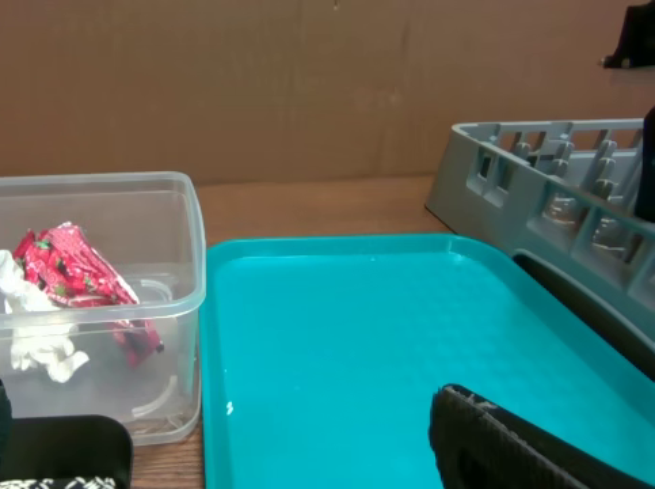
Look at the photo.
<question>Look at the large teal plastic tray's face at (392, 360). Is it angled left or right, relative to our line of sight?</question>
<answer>Right.</answer>
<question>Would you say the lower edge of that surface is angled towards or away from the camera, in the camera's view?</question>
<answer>Towards the camera.</answer>
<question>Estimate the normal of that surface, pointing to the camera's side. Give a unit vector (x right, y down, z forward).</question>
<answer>[0.12, -0.86, -0.50]</answer>
